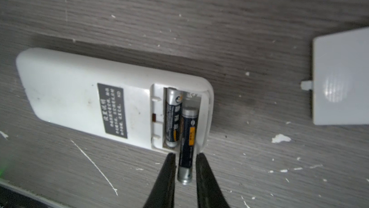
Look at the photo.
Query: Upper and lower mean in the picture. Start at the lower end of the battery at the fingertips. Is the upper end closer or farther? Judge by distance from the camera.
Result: closer
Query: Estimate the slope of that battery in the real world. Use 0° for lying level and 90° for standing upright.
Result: 17 deg
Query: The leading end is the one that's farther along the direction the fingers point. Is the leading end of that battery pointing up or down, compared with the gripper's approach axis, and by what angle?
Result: 71 deg up
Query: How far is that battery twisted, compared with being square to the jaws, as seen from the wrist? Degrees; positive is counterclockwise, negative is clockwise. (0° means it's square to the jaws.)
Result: -6
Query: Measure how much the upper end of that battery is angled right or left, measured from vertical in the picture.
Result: 6 deg right
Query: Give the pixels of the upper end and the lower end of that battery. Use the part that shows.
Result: [191, 107] and [183, 183]
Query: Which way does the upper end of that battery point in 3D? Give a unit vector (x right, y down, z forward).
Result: [0.10, -0.94, -0.32]
